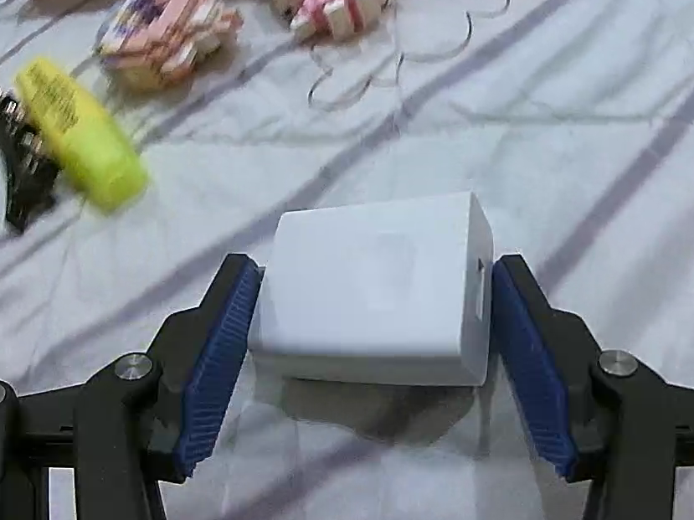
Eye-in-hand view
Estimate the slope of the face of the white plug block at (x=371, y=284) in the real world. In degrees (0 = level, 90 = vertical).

9 deg

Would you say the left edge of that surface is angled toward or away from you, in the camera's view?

Away

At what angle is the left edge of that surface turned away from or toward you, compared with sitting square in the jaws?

16 deg away

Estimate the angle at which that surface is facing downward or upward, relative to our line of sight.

26 deg up

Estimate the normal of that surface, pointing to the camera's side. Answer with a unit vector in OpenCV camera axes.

(-0.31, -0.47, -0.83)

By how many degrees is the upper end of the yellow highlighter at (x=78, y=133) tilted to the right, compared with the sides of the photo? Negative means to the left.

-37

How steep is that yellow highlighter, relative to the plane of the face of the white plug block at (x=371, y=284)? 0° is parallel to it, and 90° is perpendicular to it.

11 deg

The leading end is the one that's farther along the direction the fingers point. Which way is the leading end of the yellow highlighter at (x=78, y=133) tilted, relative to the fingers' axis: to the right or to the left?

Left

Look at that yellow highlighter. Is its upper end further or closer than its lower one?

Further

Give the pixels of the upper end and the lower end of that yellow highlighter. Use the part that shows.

(x=29, y=63) and (x=131, y=200)

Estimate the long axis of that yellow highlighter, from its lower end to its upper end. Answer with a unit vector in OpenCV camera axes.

(-0.73, -0.58, 0.37)

